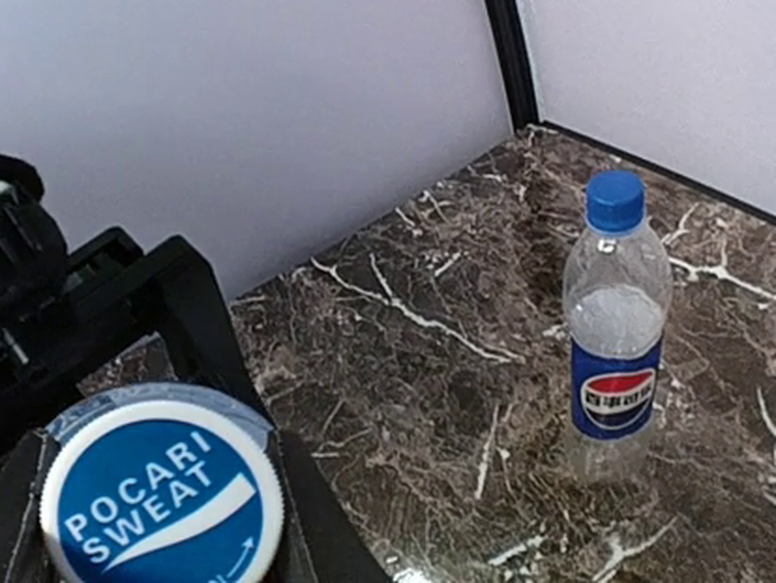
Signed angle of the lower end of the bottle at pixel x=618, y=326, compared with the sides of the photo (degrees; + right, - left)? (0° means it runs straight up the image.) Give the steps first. Ends: lower x=603, y=481; upper x=616, y=172
Result: -2
